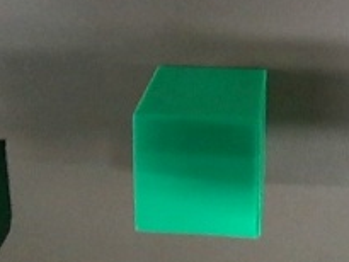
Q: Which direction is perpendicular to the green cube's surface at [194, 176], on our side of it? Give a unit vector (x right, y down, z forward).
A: x=-0.20, y=0.38, z=-0.90
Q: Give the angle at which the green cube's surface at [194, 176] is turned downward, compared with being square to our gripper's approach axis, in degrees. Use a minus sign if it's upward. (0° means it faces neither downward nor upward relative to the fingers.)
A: -2
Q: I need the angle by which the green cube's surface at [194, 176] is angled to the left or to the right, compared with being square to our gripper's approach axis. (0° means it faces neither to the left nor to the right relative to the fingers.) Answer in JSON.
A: {"direction": "left", "degrees": 6}
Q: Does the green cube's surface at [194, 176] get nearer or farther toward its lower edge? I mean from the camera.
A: farther
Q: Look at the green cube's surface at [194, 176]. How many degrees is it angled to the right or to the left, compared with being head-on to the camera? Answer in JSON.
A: {"direction": "left", "degrees": 11}
